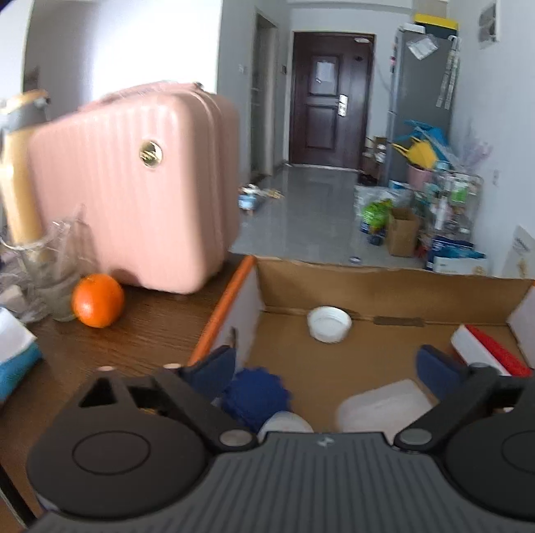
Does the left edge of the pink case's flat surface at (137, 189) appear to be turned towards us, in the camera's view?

No.

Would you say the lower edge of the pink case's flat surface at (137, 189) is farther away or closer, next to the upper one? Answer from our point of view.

Farther away.

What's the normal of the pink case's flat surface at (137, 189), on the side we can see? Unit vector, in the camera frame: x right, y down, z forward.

[-0.23, 0.51, -0.83]

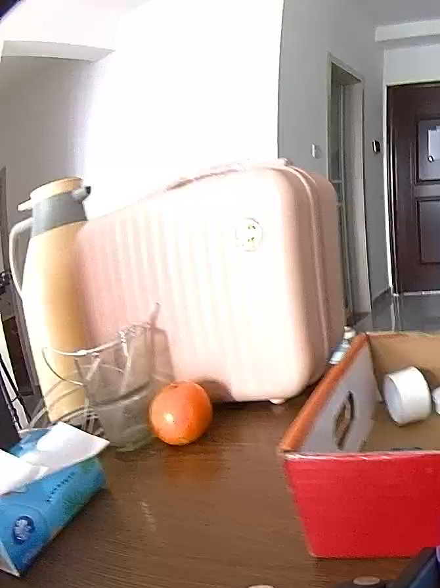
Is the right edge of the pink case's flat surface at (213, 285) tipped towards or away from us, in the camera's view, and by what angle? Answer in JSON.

{"direction": "towards", "degrees": 30}

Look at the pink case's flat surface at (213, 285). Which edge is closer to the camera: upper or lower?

Upper.

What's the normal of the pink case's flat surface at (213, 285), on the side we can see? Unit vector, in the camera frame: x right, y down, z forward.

[-0.48, 0.22, -0.85]

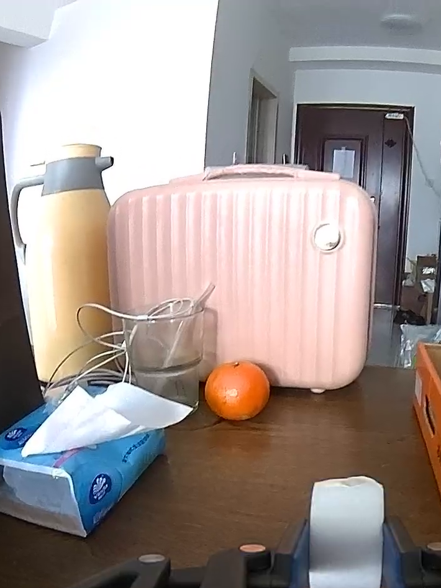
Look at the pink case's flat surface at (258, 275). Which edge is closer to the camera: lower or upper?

Upper.

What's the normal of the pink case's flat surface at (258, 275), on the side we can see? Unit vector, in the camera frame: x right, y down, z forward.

[-0.30, 0.18, -0.94]

